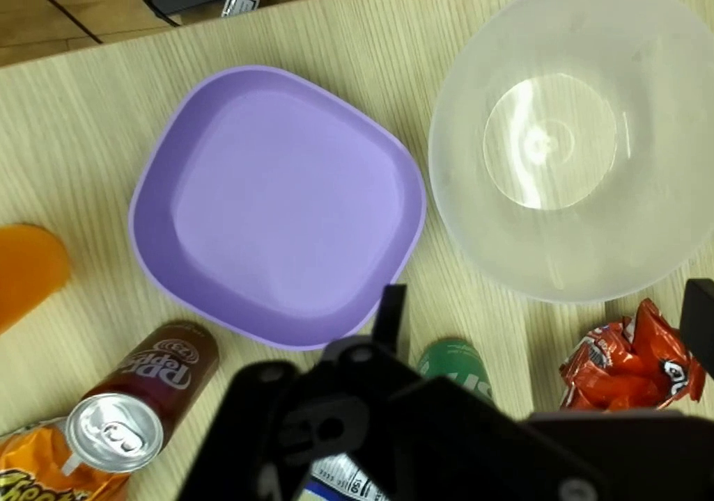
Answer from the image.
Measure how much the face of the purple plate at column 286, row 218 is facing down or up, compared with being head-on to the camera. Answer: 10° down
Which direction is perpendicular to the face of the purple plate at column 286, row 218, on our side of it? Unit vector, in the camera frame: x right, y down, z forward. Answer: (-0.07, 0.24, -0.97)
